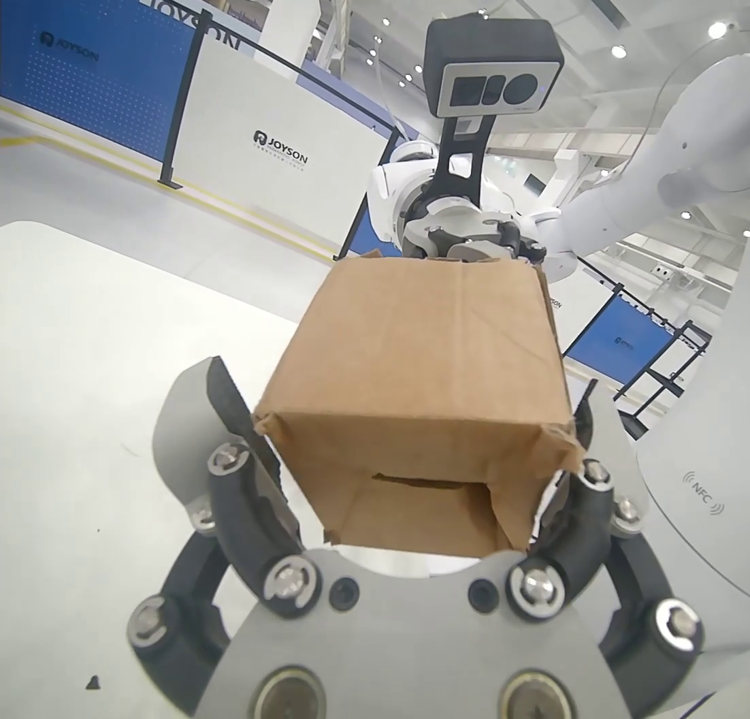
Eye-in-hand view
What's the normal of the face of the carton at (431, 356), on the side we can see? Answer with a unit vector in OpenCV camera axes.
[-0.11, -0.66, -0.75]
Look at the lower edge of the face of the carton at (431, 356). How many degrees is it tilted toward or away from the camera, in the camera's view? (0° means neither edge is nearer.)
Toward by 42 degrees.
